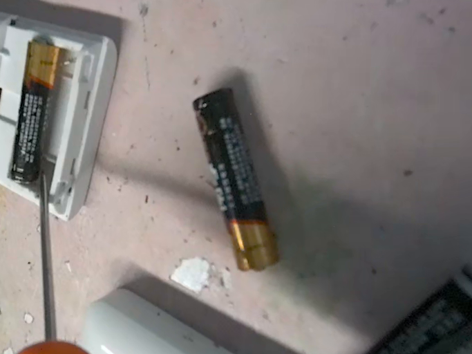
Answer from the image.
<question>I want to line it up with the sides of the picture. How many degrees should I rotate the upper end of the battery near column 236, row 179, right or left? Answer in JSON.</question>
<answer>{"turn": "right", "degrees": 16}</answer>
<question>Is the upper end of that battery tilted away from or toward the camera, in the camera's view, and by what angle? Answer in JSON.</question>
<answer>{"direction": "away", "degrees": 1}</answer>
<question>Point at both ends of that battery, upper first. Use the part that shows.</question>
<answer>column 210, row 92 and column 262, row 269</answer>
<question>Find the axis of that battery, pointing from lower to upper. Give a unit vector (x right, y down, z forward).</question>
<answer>(-0.28, -0.96, 0.02)</answer>
